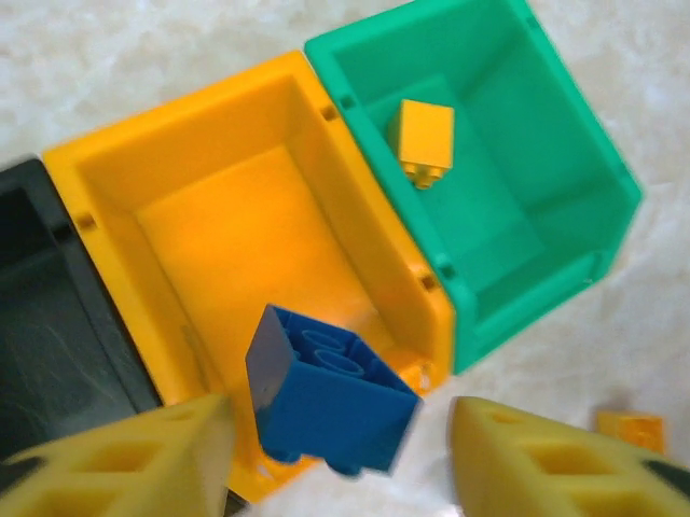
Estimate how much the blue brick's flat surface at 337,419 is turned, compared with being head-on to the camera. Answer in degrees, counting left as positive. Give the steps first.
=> Normal (right, down, forward): x=0.24, y=0.16, z=-0.96
Result: -15
